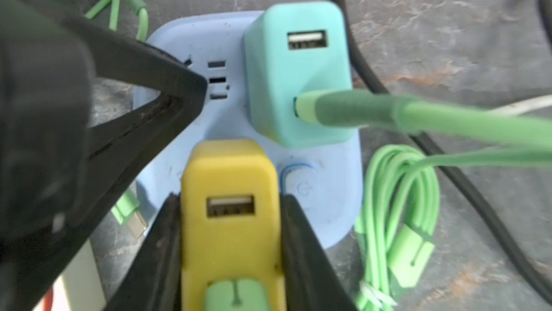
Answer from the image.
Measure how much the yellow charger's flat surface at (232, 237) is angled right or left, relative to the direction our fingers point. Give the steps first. Normal (right, down, forward): (0.13, 0.19, -0.97)
Fingers: (-0.11, -0.72, 0.68)
Result: left by 1 degree
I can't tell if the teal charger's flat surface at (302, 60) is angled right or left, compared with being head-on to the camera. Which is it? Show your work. Normal (right, down, forward): (0.21, 0.17, -0.96)
Result: right
